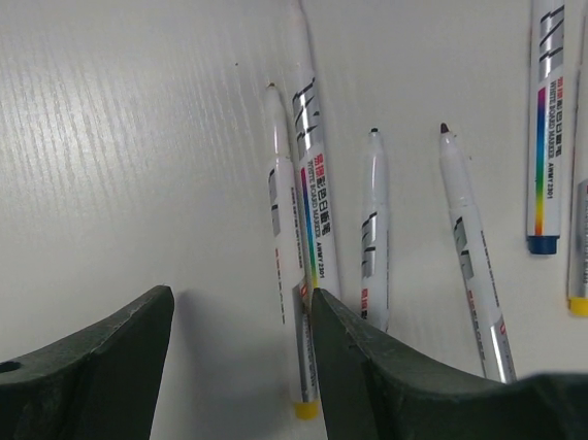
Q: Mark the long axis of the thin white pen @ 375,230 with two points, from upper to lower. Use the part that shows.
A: 375,128 and 375,330
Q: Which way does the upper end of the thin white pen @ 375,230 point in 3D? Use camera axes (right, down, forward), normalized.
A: (0.00, -1.00, 0.08)
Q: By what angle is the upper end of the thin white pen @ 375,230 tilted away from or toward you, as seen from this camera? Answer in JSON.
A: {"direction": "away", "degrees": 3}
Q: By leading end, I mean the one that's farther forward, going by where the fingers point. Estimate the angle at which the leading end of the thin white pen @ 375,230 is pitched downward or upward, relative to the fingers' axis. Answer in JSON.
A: {"direction": "up", "degrees": 40}
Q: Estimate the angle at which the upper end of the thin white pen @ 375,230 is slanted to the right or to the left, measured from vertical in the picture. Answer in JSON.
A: {"direction": "none", "degrees": 0}
